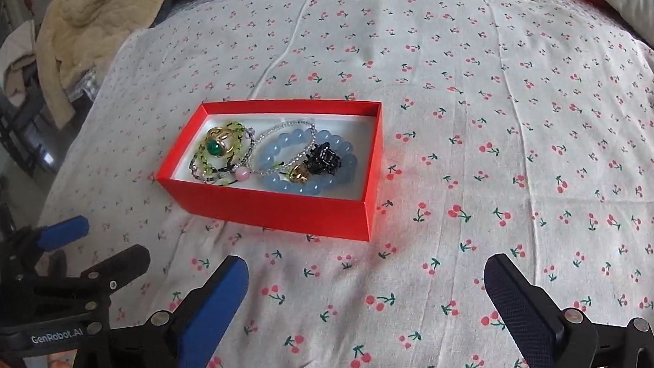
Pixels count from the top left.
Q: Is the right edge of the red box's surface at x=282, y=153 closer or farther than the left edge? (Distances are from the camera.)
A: Closer
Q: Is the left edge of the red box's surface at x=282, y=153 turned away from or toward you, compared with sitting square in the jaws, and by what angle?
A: 4 degrees away
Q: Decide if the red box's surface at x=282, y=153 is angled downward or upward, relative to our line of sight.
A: Up
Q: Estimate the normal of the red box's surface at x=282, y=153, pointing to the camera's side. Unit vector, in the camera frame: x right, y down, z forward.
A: x=-0.20, y=-0.50, z=-0.85
